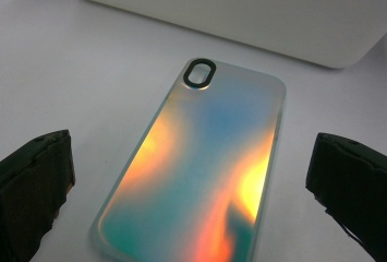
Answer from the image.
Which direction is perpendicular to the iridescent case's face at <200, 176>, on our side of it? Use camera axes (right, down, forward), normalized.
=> [0.12, -0.55, -0.82]
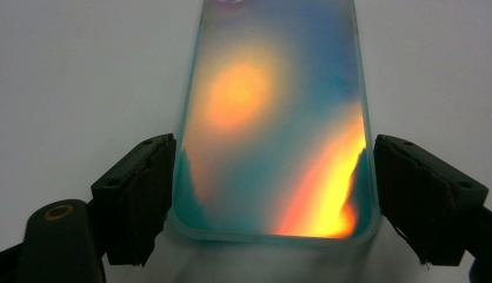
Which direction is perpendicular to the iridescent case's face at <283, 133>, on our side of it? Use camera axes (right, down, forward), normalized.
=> [-0.05, -0.36, -0.93]
